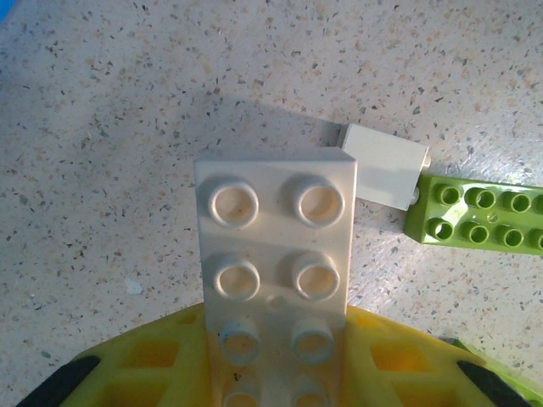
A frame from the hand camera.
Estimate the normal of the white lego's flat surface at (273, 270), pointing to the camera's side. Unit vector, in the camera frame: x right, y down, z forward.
[0.05, 0.25, -0.97]
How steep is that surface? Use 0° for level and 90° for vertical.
6 deg
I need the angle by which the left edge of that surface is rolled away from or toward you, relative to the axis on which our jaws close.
toward by 4 deg
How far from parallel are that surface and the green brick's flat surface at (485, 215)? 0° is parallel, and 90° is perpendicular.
7 deg
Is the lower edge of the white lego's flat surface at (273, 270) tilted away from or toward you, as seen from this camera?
away
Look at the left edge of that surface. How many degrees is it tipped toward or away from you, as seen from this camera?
toward by 4 deg
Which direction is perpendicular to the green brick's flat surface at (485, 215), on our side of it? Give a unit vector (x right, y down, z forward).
[0.01, 0.14, -0.99]
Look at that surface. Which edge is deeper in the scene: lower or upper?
lower
